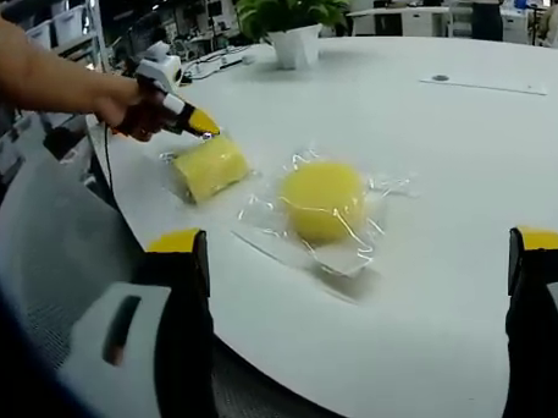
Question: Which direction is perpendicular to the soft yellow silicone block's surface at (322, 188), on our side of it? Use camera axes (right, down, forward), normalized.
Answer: x=-0.35, y=-0.66, z=-0.66

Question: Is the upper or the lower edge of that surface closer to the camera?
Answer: lower

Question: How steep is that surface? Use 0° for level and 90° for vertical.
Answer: 5 degrees

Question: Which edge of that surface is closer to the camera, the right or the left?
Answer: right

